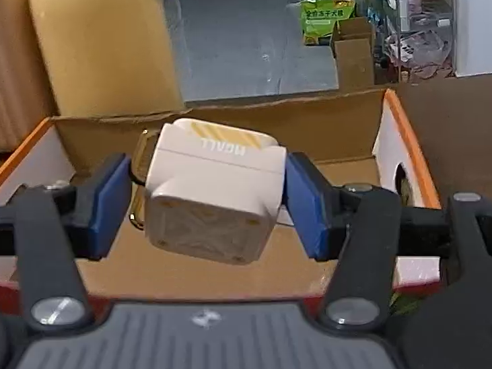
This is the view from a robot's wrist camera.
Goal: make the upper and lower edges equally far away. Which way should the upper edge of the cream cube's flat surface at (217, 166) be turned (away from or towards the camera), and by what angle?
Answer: Turn it 36 degrees towards the camera.
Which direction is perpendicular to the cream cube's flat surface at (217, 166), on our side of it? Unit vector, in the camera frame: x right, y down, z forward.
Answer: (0.14, -0.56, -0.82)
